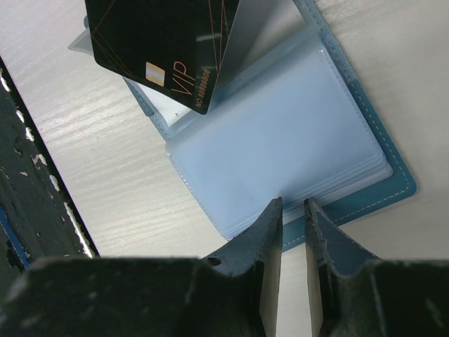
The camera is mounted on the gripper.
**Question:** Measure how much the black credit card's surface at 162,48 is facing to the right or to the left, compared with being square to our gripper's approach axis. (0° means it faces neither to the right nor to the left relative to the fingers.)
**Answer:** Left by 6°.

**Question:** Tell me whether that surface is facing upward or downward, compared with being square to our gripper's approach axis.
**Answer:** Up.

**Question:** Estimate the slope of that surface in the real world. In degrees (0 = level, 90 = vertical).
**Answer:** 28°.

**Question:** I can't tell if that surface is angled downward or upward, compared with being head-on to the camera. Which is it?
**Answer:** Down.

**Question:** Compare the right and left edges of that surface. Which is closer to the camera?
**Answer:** Right.

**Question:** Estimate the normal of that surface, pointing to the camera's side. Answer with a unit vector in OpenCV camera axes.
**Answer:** [-0.27, 0.65, -0.71]

